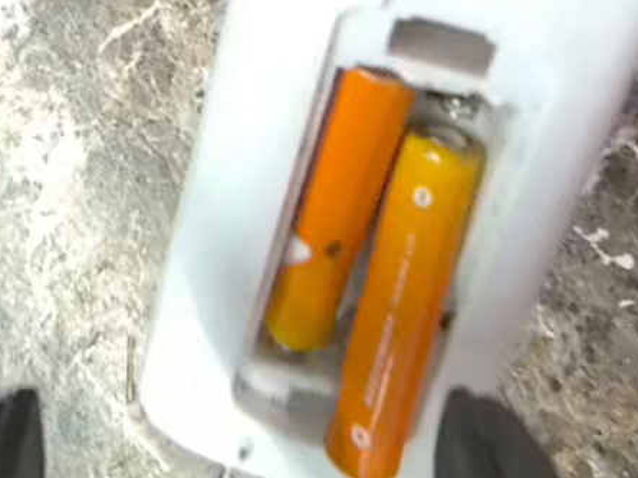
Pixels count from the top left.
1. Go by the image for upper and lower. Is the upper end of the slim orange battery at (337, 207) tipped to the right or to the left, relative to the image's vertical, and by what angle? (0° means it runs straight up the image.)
18° to the right.
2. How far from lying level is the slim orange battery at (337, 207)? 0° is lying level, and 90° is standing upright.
28°.
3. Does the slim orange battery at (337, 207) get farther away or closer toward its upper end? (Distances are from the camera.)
Closer.
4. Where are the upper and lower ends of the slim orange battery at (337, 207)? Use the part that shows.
(382, 72) and (289, 351)
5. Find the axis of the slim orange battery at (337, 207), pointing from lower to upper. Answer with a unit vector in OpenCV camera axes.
x=0.27, y=-0.71, z=-0.65
